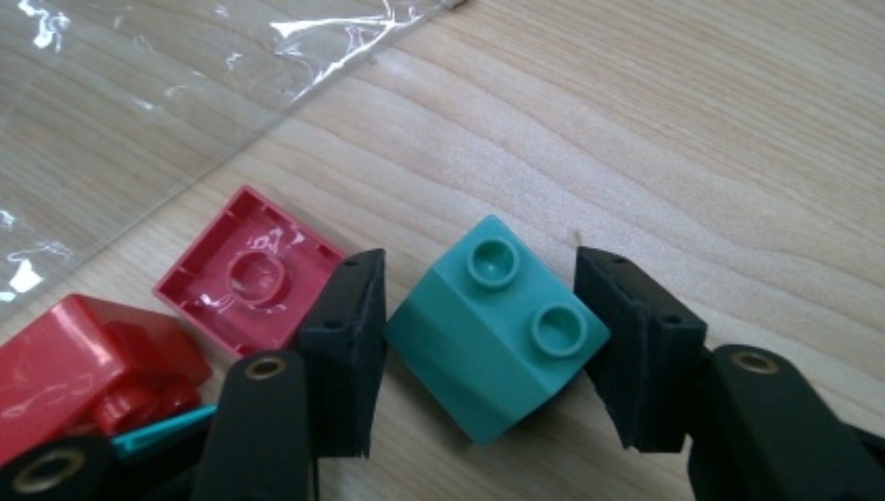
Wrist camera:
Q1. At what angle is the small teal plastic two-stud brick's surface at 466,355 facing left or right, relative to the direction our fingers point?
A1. 28° left

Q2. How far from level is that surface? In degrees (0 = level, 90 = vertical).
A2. 38°

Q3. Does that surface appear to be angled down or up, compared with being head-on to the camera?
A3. down

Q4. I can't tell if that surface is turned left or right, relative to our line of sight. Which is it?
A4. left

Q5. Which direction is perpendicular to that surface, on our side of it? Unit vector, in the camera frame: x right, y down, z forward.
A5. [-0.47, 0.17, -0.87]

